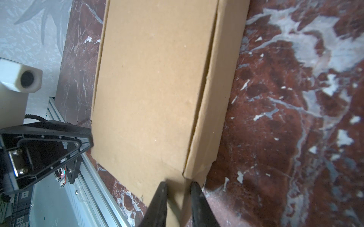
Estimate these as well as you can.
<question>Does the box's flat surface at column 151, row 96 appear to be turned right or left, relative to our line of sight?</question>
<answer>left</answer>
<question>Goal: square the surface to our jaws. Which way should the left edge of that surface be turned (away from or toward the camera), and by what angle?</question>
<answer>turn it 36 degrees toward the camera</answer>
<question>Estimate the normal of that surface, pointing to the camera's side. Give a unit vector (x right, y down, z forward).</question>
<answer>[-0.55, -0.03, -0.84]</answer>
